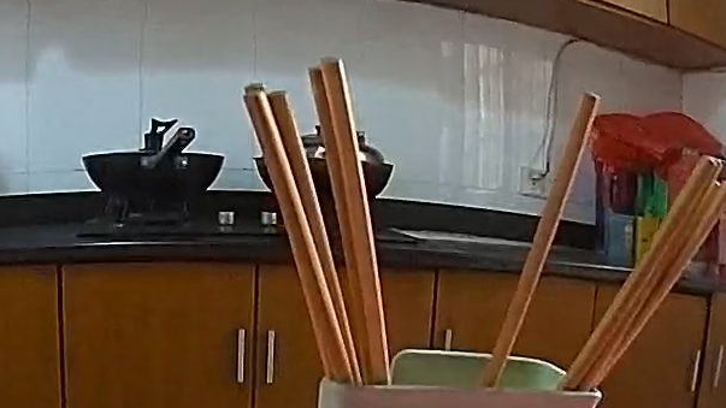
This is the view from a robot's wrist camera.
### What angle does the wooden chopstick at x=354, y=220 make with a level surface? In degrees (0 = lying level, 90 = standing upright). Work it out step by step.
Ends: upper x=322, y=60; lower x=379, y=384
Axis, lower to upper (right, down, forward): (-0.13, -0.87, -0.48)
Up: (0.07, -1.00, 0.00)
Result: 59 degrees.

